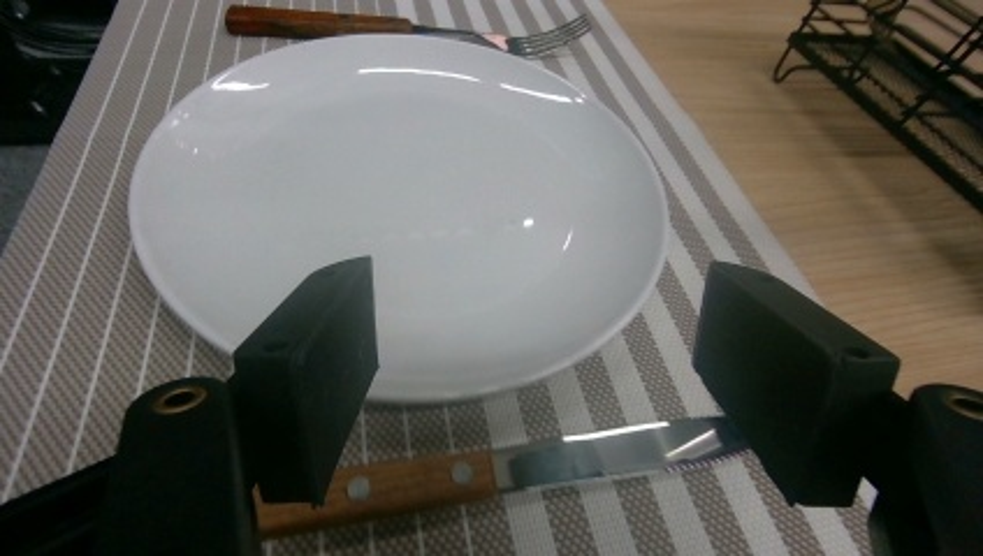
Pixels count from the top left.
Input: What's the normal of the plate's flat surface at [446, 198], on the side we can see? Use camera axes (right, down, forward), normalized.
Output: x=0.14, y=-0.60, z=-0.79
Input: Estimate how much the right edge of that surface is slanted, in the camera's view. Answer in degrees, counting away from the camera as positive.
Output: 6
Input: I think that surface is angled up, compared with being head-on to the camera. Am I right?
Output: yes
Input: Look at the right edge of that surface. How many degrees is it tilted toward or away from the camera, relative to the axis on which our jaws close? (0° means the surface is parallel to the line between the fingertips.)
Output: away from the camera by 8°
